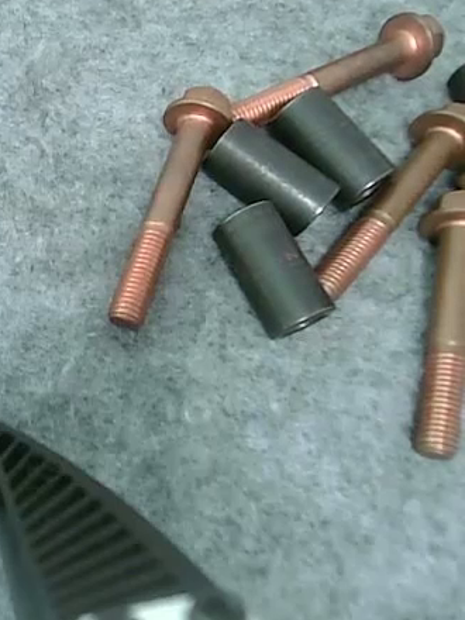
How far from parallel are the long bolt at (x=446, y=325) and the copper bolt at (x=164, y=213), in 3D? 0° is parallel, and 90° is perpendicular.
7 deg
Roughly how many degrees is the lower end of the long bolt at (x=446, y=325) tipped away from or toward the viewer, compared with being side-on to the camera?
toward by 23 deg
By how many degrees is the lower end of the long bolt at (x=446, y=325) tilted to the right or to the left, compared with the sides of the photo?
left by 3 deg
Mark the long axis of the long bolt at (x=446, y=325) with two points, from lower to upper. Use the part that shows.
(x=438, y=458) and (x=453, y=191)
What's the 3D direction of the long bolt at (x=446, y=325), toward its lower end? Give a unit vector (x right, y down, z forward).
(-0.14, 0.92, -0.37)
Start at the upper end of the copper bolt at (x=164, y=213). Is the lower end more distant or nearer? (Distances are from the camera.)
nearer
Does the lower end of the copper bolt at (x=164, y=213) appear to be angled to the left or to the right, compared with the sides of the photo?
left
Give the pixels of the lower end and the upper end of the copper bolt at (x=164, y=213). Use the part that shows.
(x=123, y=327) and (x=209, y=87)
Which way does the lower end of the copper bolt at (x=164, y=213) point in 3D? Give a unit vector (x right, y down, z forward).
(-0.25, 0.87, -0.42)
